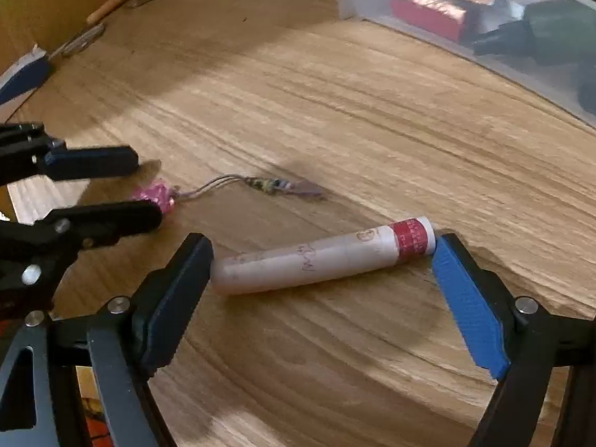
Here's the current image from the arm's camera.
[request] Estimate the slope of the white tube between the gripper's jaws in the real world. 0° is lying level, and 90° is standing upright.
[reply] 1°
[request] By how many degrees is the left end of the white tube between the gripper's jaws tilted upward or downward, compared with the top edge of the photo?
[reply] Downward by 13°
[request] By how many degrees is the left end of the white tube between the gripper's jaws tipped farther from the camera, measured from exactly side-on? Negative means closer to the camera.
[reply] 2
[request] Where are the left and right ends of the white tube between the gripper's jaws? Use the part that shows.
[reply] (211, 282) and (433, 231)
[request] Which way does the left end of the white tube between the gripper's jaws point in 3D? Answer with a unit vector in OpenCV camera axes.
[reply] (-0.97, 0.22, 0.08)
